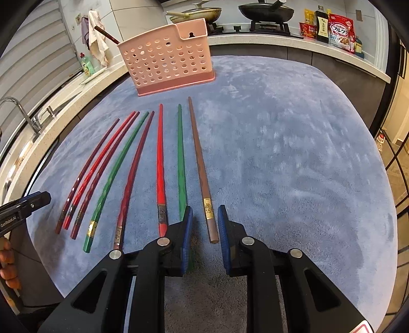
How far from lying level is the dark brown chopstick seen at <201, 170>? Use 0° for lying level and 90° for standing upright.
0°.
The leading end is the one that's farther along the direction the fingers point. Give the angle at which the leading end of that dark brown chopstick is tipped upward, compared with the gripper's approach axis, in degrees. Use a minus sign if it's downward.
38
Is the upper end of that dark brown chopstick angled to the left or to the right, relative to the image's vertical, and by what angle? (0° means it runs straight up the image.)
Left by 10°.
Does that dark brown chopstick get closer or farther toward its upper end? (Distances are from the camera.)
Farther.
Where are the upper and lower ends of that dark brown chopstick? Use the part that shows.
<189, 96> and <214, 243>
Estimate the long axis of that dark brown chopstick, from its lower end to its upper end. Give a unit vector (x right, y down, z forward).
[-0.15, -0.77, 0.62]
